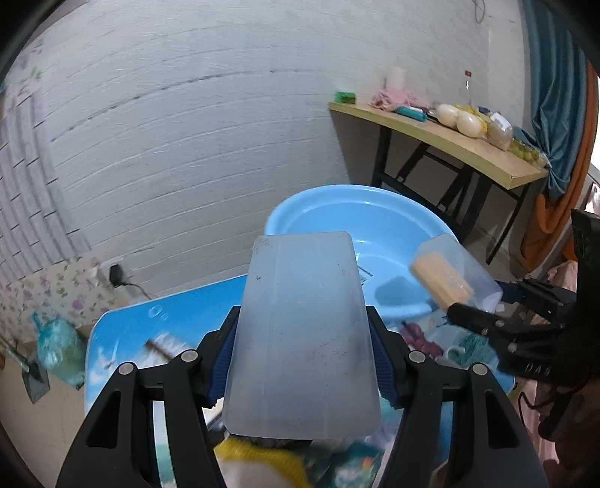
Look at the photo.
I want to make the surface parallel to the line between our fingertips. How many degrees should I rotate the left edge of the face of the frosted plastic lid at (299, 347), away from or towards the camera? turn it towards the camera by 3 degrees
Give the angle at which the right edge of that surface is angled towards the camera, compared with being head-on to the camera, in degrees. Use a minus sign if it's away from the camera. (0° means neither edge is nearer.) 3
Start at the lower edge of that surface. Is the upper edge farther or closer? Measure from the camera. farther
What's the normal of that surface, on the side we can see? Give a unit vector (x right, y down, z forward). x=-0.05, y=-0.72, z=-0.69
